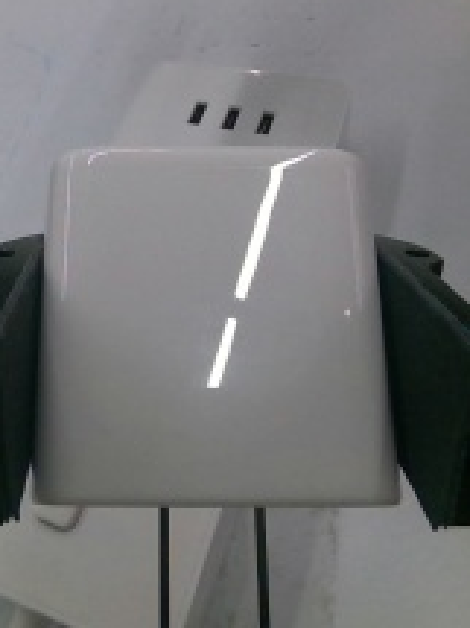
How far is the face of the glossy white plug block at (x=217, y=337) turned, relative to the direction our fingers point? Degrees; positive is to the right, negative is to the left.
-3
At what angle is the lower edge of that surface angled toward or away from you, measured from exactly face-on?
6° toward
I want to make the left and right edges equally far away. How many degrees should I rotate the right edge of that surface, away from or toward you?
turn it 4° toward me
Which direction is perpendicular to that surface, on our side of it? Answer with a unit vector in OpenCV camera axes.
[0.09, -0.15, -0.98]
